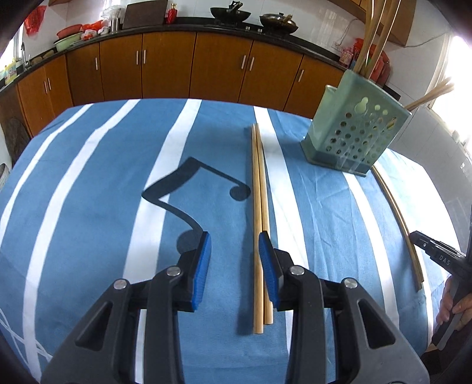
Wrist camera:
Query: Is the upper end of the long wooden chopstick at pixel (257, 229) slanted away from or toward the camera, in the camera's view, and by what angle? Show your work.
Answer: Ends: upper (252, 124); lower (257, 333)
Axis, lower to upper (right, down, forward): [0.04, -0.77, 0.63]
Result: Away by 40 deg.
